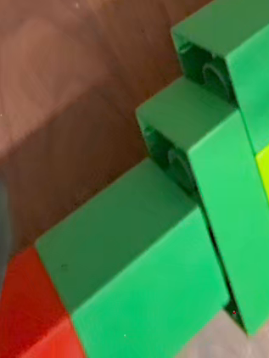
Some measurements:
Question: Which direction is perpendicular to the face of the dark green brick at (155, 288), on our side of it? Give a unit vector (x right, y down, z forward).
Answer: (0.45, 0.37, -0.81)

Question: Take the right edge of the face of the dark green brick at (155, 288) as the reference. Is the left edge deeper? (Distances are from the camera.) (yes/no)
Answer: no

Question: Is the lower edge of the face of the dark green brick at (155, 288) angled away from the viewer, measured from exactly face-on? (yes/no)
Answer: yes

